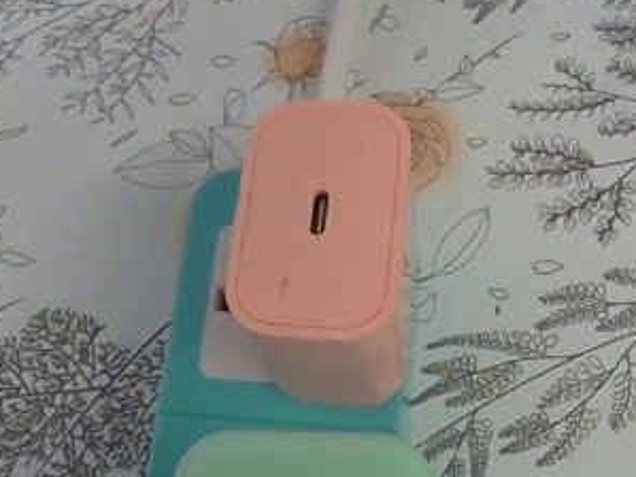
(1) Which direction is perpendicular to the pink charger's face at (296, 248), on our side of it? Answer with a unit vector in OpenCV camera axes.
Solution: x=-0.08, y=-0.41, z=-0.91
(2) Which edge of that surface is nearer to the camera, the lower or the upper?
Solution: The lower edge
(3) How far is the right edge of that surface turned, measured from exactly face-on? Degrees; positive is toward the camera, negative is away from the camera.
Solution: 6
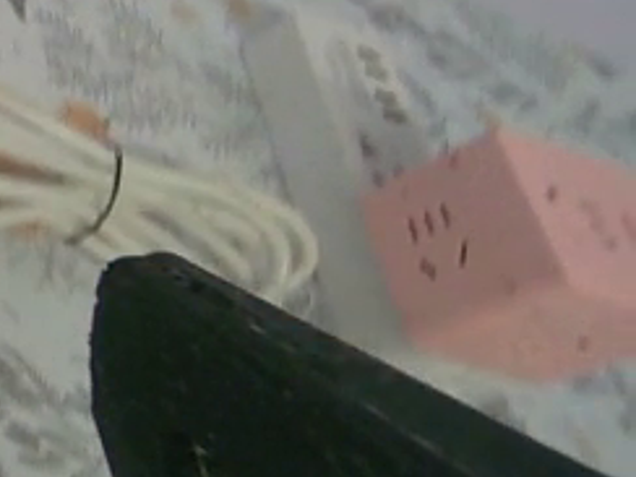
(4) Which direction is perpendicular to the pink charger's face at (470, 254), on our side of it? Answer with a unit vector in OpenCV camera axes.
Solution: x=-0.69, y=-0.17, z=-0.70
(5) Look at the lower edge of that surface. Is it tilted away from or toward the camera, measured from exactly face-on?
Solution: Toward the camera
